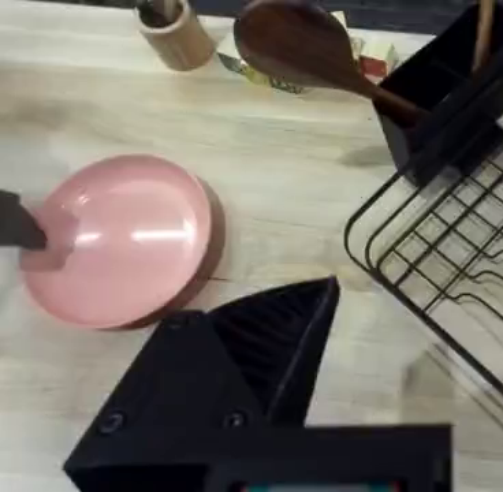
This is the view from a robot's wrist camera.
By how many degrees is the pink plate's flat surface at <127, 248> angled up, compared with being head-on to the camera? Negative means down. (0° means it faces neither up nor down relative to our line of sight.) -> 22
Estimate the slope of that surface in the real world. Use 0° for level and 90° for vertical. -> 2°
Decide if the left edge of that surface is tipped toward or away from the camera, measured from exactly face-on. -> Away
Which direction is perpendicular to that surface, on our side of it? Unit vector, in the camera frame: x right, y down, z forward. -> (-0.30, -0.33, -0.90)
